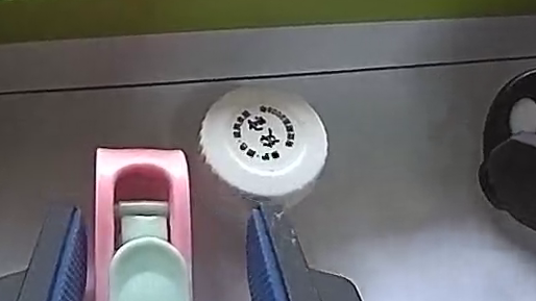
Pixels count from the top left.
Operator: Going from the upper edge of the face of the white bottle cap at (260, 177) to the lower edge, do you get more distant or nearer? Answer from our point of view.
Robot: Nearer
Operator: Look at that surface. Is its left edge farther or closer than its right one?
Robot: Closer
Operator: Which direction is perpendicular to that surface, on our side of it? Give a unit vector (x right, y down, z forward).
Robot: (0.18, -0.52, -0.84)
